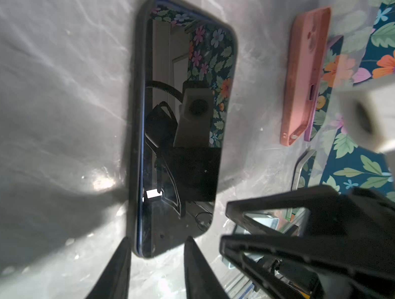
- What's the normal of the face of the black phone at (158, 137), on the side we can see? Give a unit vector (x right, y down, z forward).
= [0.62, 0.18, -0.77]
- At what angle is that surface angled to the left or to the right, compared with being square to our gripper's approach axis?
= Right by 25 deg.
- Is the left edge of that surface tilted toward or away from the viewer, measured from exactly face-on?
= Toward.
